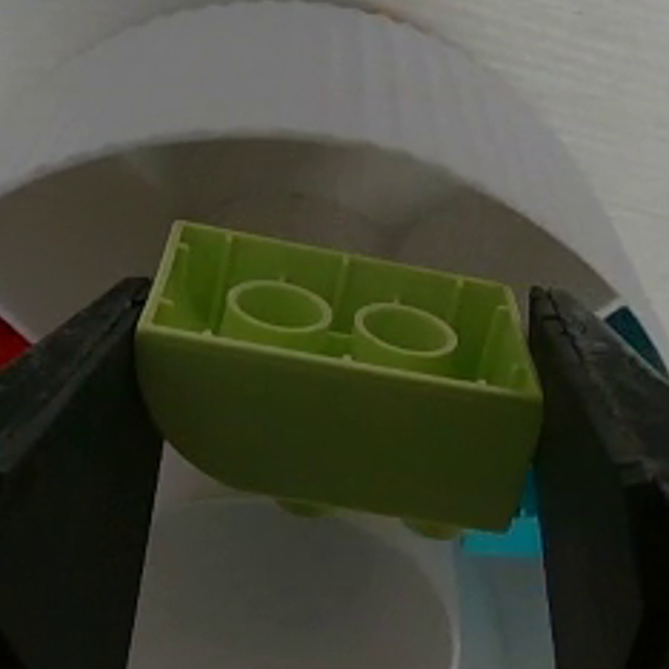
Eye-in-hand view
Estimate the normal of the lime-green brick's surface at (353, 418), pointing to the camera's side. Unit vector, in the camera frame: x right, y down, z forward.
[-0.09, 0.57, -0.82]

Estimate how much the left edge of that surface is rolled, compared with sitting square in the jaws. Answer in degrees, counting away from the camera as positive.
2

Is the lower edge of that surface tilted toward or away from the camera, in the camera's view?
Away.

